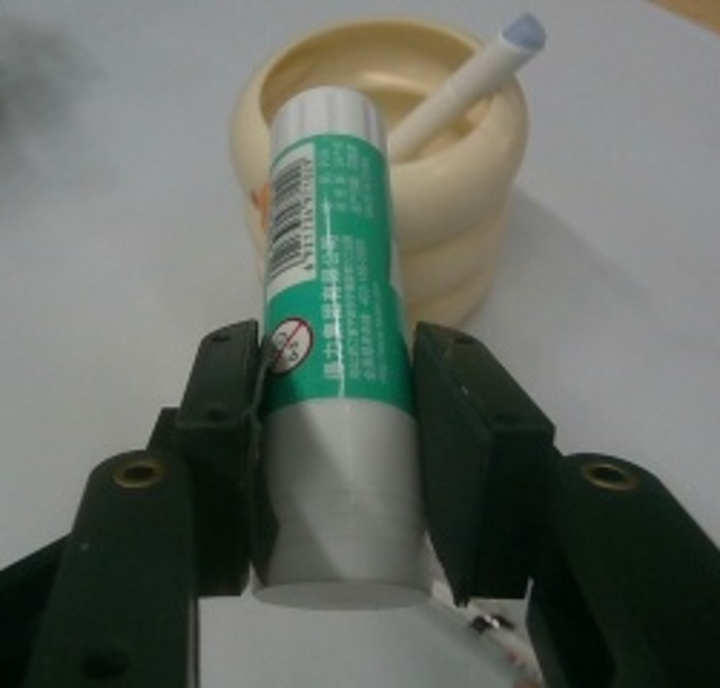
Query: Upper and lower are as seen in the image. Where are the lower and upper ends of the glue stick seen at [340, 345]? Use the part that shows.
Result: [350, 606] and [330, 86]
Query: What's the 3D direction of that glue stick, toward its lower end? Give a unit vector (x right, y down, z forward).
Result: x=0.05, y=0.87, z=-0.49
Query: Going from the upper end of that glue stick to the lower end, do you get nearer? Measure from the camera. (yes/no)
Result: yes
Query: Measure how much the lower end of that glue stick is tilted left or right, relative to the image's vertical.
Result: 2 deg right
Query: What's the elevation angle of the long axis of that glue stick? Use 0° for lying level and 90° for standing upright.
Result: 2 deg
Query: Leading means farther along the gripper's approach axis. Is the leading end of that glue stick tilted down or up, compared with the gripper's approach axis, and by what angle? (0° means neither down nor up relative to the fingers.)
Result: 43 deg up
